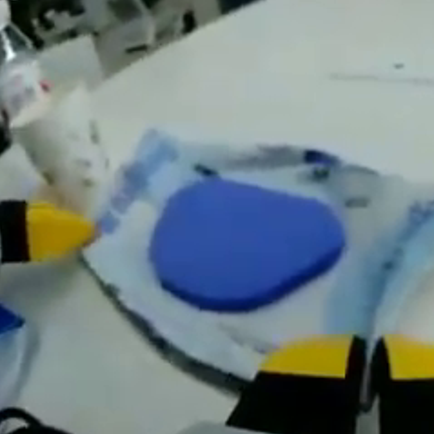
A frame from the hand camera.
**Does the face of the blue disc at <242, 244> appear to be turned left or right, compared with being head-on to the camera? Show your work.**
Normal (right, down, forward): [-0.35, -0.73, -0.58]
Result: Left

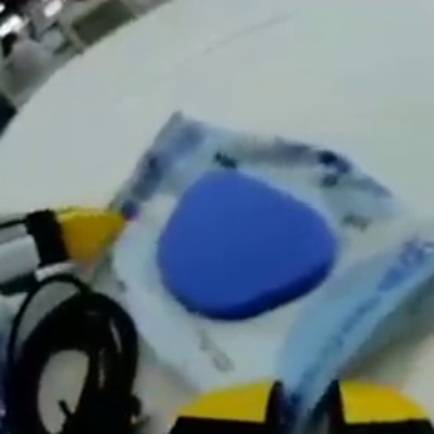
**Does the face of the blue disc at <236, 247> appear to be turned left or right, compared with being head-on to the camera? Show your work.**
Normal (right, down, forward): [-0.49, -0.64, -0.60]
Result: Left

